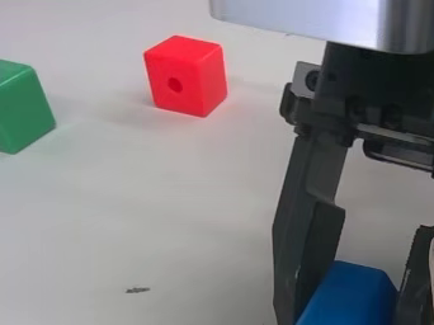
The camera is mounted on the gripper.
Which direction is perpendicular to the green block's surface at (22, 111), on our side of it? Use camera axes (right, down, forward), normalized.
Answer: (0.88, 0.16, -0.45)
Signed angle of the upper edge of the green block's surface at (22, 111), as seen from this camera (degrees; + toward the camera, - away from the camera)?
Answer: 9
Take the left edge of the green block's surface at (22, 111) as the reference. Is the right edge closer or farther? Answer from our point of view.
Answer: farther
